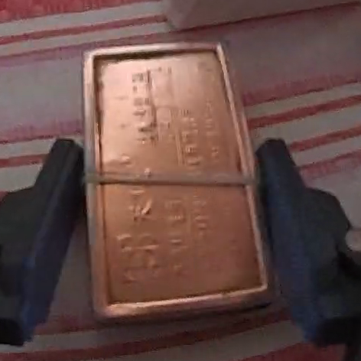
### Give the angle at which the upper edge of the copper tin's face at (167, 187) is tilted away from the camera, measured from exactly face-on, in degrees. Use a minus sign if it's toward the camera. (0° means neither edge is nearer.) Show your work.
Normal (right, down, forward): [0.03, -0.35, -0.94]
Result: 20

